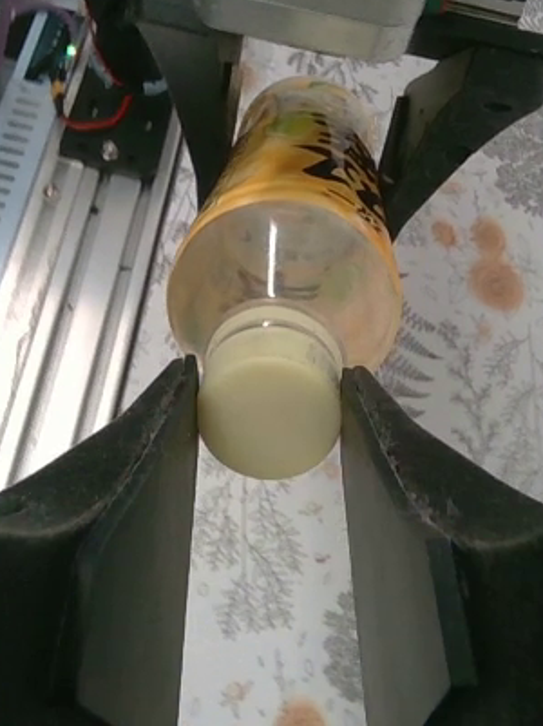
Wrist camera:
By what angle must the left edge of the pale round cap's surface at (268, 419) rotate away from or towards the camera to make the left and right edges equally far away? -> turn it 3° towards the camera
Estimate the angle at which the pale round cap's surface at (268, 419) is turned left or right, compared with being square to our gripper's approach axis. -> 2° left
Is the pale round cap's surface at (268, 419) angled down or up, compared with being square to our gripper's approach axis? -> up
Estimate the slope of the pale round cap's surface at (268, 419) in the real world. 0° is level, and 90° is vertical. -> 53°
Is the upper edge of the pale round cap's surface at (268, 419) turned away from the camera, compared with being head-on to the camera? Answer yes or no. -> no
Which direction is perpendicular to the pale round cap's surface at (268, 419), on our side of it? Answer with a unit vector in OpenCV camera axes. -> x=-0.05, y=0.52, z=-0.85
